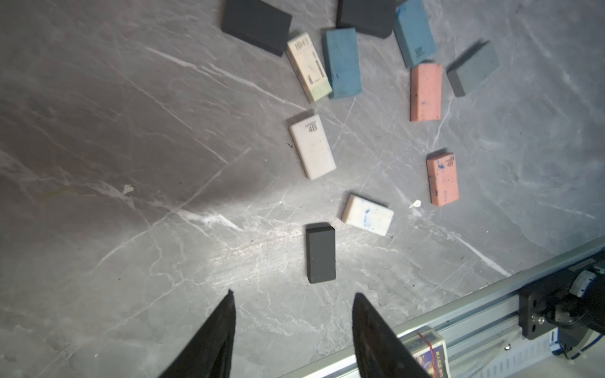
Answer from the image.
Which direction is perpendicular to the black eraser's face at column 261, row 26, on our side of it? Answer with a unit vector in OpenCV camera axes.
x=0.25, y=0.18, z=-0.95
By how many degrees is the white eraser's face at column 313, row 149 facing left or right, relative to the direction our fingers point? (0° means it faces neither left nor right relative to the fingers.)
Right by 13 degrees
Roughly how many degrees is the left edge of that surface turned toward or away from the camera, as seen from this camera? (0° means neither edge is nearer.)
Toward by 17 degrees
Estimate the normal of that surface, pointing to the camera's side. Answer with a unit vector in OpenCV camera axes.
x=0.24, y=0.20, z=-0.95
